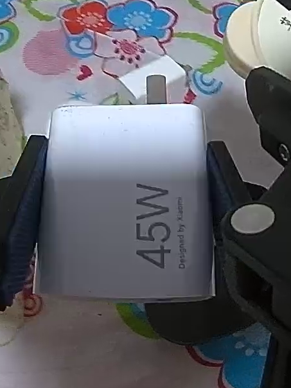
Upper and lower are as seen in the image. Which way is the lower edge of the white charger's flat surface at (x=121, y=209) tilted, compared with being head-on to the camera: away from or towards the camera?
Towards
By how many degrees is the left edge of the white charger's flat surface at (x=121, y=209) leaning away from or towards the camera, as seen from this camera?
6° away
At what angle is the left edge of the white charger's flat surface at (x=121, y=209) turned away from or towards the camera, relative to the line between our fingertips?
7° away
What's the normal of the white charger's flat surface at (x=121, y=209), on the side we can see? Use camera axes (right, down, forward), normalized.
x=-0.05, y=-0.24, z=-0.97
